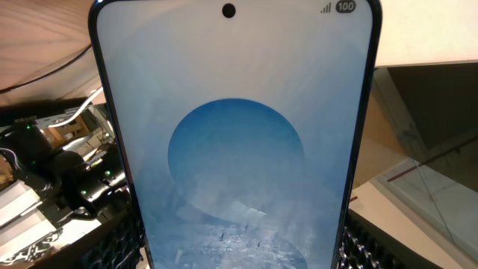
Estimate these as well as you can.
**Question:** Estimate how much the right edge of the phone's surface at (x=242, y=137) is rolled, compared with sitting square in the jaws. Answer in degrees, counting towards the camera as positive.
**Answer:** 3

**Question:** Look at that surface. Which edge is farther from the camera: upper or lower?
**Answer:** Lower

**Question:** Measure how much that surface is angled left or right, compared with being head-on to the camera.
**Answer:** 3° left

